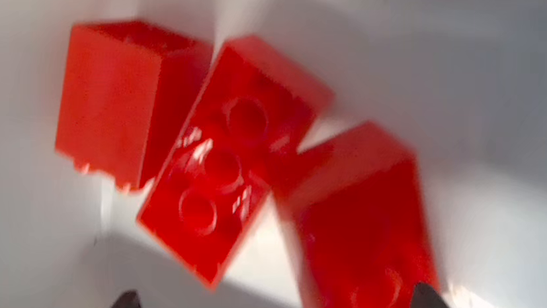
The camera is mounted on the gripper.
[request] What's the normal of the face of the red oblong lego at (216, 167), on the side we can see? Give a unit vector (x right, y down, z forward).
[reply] (-0.23, 0.31, -0.92)
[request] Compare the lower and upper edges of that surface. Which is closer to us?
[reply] Upper.
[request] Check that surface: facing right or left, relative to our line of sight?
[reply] Left.
